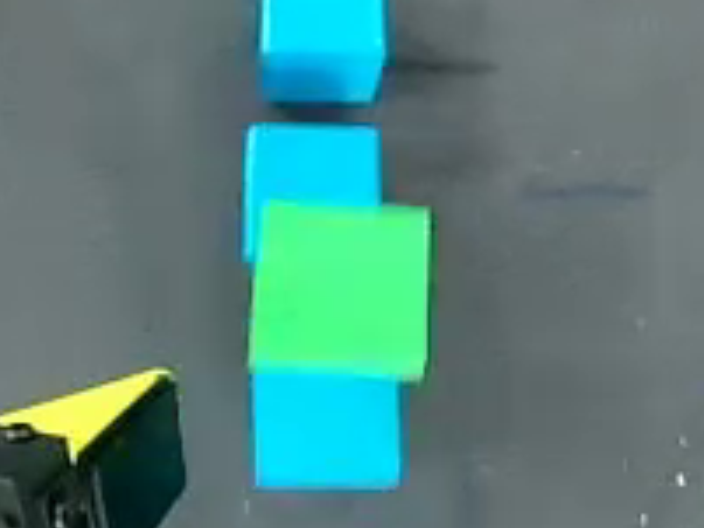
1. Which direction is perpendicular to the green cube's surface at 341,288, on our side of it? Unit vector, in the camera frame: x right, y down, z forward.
[0.06, -0.15, -0.99]
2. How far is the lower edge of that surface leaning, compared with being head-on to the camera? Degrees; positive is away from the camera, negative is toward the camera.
-7
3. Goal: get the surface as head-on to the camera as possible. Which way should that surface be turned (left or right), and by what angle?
Turn it 3° left
